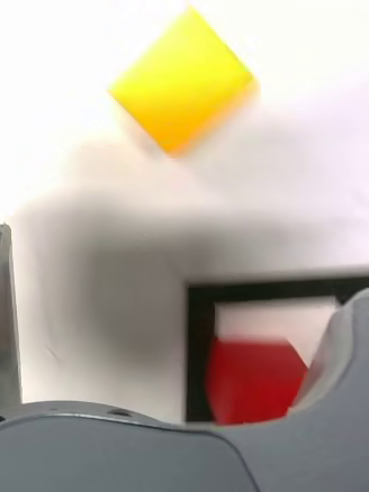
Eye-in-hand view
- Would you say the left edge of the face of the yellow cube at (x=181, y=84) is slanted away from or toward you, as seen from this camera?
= Toward me
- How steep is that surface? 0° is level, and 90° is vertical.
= 2°
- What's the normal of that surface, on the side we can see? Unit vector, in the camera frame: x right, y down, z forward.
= x=0.16, y=0.36, z=-0.92
